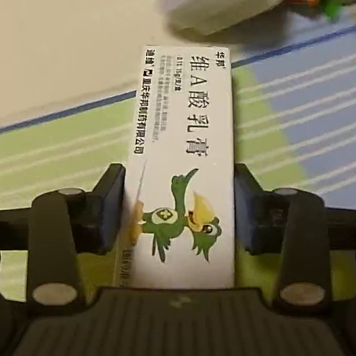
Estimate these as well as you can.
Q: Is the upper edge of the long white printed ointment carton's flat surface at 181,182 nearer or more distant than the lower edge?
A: More distant.
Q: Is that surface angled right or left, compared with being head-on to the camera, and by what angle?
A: 1° right.
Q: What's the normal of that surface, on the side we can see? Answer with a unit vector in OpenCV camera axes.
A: [0.00, -0.43, -0.90]
